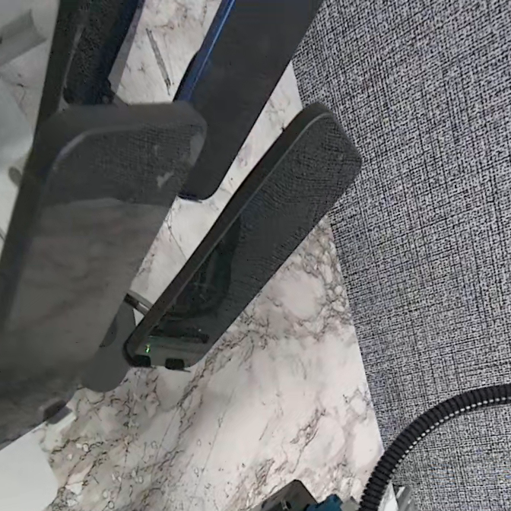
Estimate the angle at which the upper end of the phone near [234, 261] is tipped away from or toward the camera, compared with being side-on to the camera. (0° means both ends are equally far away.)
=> toward the camera by 11°
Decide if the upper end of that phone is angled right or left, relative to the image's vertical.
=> right
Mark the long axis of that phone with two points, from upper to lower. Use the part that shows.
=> [343, 126] and [143, 373]
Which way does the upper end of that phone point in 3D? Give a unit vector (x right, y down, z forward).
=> (0.67, -0.72, -0.15)
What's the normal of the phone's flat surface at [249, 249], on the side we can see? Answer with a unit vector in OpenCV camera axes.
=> (0.59, 0.65, -0.48)
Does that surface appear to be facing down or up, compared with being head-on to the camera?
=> down
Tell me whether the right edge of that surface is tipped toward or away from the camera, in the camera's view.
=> away from the camera
